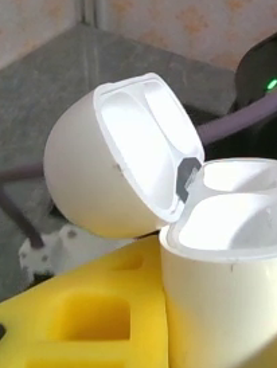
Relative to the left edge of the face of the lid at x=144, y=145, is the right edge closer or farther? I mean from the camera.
farther
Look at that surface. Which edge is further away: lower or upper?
the upper edge
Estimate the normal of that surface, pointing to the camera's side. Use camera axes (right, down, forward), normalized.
x=0.82, y=-0.41, z=-0.40
